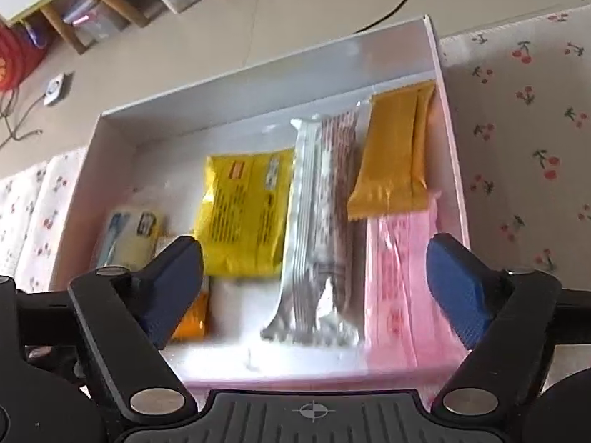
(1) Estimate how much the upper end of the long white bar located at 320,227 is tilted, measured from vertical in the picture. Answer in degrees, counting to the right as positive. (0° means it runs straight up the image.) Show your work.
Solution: Ends: upper 326,106; lower 315,347
Result: 3
